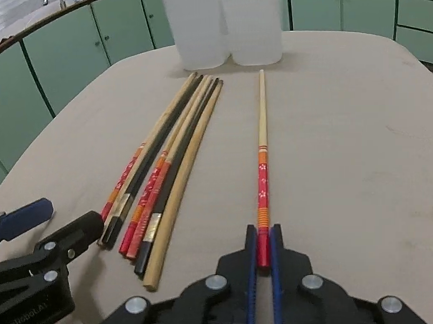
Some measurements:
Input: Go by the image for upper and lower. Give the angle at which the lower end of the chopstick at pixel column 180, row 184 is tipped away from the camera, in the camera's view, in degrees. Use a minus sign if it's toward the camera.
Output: -48
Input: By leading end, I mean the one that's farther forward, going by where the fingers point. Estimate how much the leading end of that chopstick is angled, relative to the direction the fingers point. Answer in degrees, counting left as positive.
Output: -3
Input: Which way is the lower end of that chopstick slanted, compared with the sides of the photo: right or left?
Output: left
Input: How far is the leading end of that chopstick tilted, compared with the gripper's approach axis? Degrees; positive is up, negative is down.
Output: 30
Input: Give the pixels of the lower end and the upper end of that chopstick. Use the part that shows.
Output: column 148, row 290 and column 221, row 80
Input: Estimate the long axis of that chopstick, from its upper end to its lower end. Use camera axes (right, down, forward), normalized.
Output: [-0.18, 0.68, -0.71]
